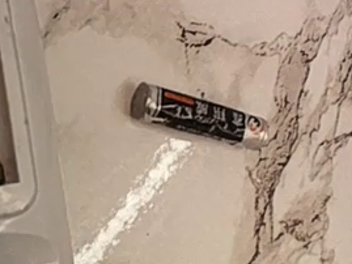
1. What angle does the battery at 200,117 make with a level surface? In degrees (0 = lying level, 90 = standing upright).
1 degree
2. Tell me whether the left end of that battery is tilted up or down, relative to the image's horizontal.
up
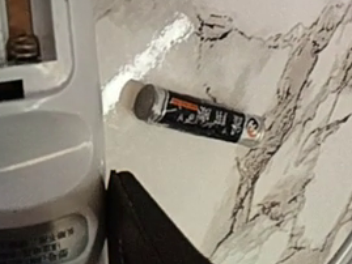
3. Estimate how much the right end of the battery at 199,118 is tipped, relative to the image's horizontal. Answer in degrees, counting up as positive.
-15
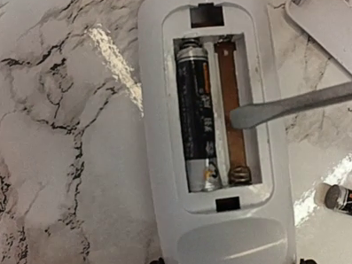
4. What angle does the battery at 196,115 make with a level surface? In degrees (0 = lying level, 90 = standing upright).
1 degree
